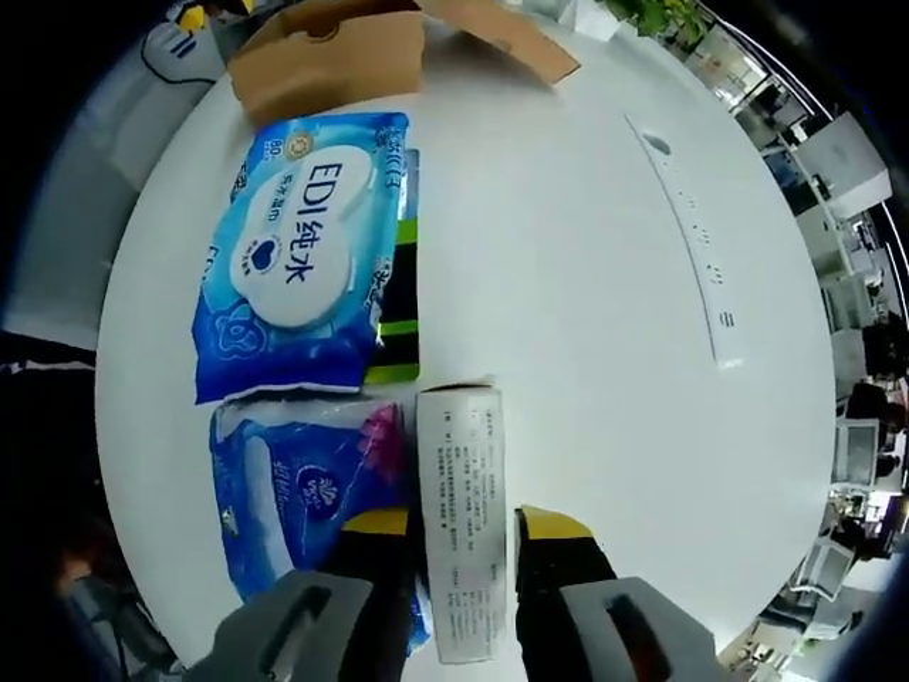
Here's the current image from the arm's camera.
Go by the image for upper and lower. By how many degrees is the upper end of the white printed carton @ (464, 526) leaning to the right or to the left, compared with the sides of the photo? 3° to the left
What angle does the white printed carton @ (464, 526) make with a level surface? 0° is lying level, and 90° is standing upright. 0°
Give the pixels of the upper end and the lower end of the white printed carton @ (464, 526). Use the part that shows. (457, 385) and (472, 663)
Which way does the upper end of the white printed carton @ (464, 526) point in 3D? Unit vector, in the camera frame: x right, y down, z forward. x=-0.04, y=-0.98, z=0.22
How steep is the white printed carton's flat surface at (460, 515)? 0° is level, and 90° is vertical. 1°
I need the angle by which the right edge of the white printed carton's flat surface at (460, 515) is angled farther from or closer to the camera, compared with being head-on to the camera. 8° farther from the camera
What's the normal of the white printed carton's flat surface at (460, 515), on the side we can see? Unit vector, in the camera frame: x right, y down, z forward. x=0.11, y=-0.22, z=-0.97
